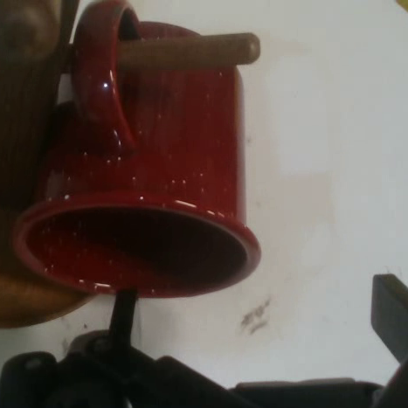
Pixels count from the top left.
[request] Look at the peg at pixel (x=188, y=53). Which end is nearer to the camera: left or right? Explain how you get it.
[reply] Ends: left (x=117, y=58); right (x=260, y=48)
Axis, right to left (right, down, forward): x=-0.99, y=0.01, z=0.12
Result: The right end.
